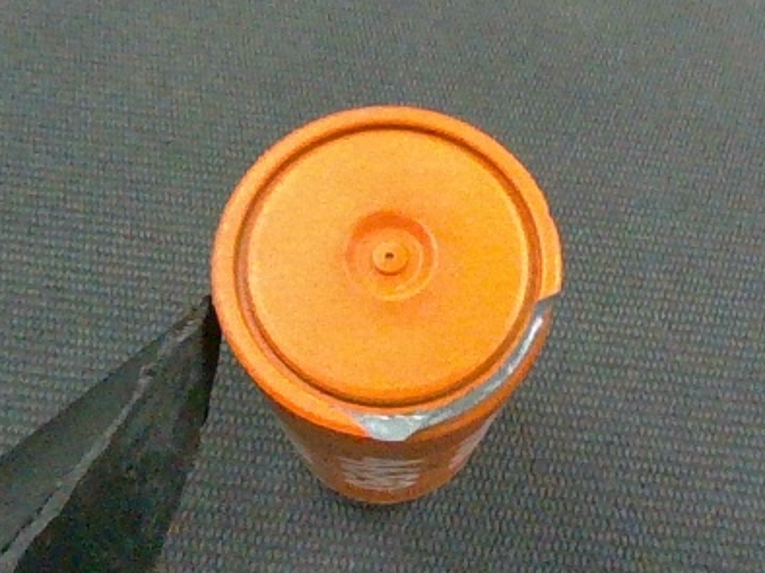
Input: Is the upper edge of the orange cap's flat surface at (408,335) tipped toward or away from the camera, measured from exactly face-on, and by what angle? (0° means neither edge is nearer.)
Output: away by 16 degrees
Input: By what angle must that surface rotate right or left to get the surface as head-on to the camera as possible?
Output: turn it left by 1 degree
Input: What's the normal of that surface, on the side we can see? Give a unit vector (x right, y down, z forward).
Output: x=0.00, y=-0.34, z=-0.94
